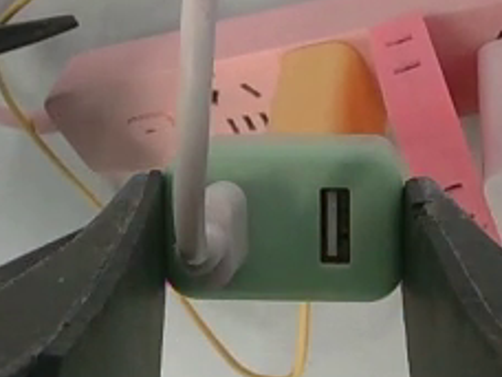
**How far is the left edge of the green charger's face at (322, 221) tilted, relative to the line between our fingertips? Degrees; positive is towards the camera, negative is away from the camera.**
1

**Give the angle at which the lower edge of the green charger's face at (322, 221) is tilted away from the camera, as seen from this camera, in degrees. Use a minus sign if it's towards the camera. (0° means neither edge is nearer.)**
0

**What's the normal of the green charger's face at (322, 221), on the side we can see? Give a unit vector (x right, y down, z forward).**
[-0.04, -0.03, -1.00]

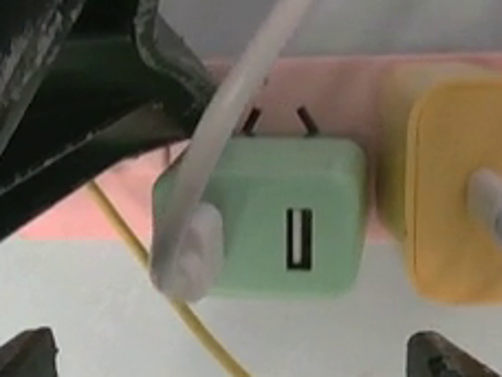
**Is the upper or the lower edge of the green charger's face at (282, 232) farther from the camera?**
Lower.

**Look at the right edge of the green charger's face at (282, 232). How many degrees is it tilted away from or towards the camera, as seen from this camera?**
4° towards.

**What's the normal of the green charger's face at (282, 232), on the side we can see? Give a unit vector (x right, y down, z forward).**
[-0.10, 0.14, -0.99]

